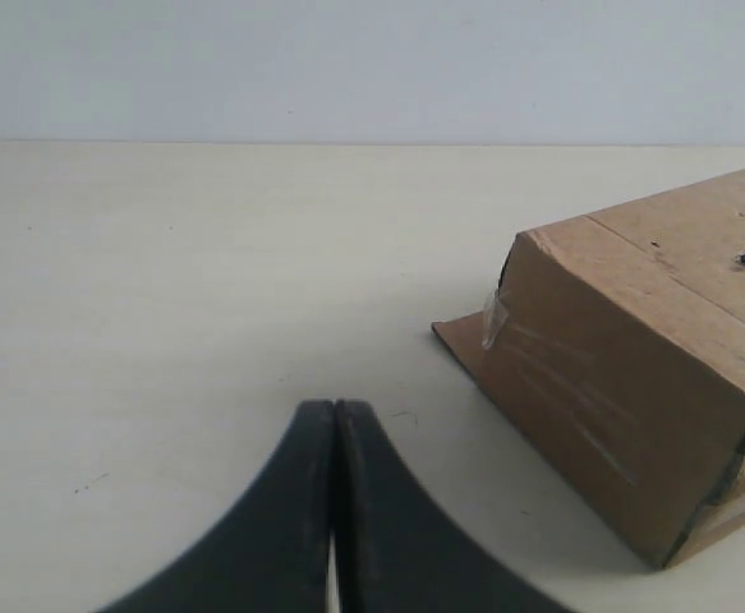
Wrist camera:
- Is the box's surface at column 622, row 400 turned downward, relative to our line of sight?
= yep
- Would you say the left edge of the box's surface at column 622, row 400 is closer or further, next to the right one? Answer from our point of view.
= further
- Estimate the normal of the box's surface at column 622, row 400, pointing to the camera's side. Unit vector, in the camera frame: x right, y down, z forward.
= [-0.85, 0.23, -0.47]
